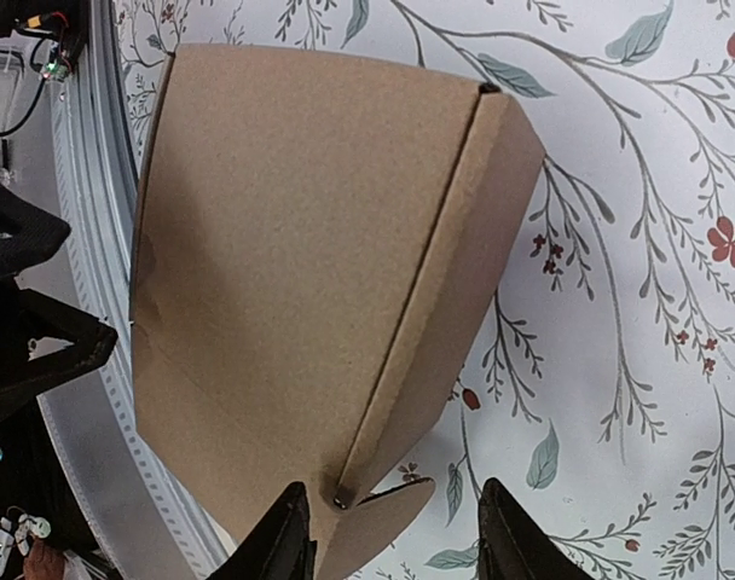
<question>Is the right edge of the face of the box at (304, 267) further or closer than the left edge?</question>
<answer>closer</answer>
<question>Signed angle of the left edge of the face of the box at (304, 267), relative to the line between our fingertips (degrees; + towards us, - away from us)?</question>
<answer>-28</answer>
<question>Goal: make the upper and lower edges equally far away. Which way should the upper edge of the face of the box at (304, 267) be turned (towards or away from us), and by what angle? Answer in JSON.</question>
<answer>{"turn": "away", "degrees": 8}</answer>
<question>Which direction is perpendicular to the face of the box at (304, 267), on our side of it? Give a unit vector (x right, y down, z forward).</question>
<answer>[-0.52, 0.15, -0.84]</answer>
